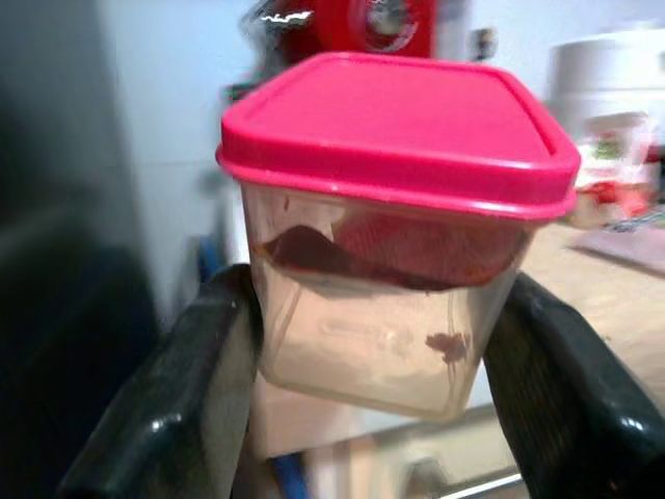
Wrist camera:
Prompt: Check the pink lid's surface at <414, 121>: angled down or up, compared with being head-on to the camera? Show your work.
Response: Normal (right, down, forward): (0.04, -0.85, -0.53)
Result: up

